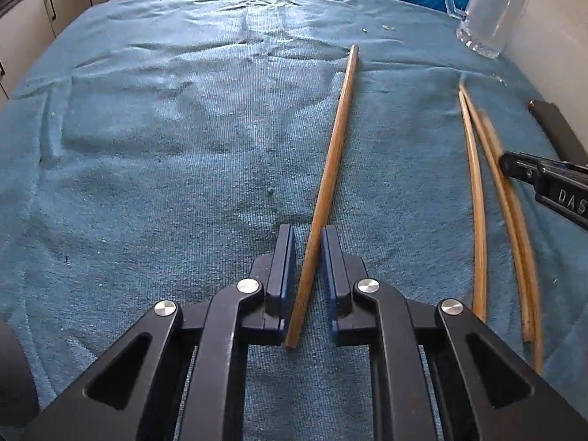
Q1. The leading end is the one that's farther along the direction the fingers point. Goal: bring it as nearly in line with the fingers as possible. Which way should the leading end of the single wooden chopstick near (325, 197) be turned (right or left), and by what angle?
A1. turn it left by 16°

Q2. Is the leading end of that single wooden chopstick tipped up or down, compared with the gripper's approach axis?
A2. up

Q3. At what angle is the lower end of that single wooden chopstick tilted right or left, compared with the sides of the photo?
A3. left by 12°

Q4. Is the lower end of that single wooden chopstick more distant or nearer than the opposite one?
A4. nearer

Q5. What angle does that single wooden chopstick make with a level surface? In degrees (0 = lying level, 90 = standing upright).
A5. 1°

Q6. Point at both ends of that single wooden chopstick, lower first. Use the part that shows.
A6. (289, 348) and (355, 45)

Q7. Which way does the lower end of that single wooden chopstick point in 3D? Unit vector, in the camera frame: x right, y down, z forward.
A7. [-0.24, 0.88, -0.40]

